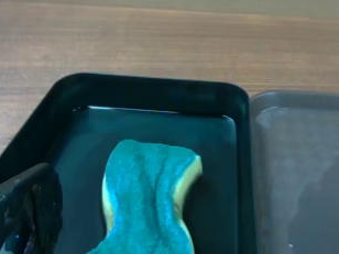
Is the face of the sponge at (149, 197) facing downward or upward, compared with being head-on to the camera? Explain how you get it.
Normal (right, down, forward): [-0.04, -0.74, -0.68]
Result: up

